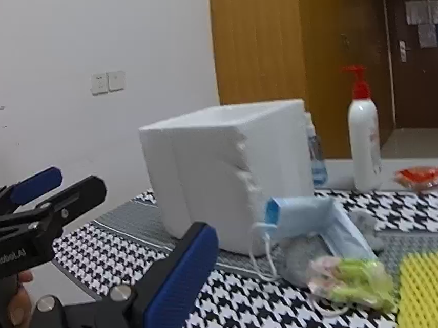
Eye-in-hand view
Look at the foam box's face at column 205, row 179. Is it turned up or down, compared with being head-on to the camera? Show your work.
Normal (right, down, forward): x=-0.60, y=0.32, z=-0.73
Result: Down.
